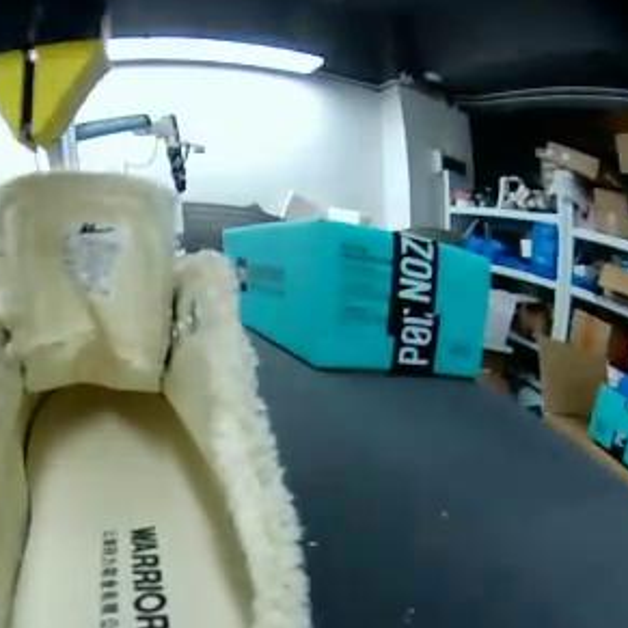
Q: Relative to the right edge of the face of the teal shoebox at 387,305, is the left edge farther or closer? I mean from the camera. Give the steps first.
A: Normal (right, down, forward): x=0.42, y=0.16, z=-0.89
Result: Closer.
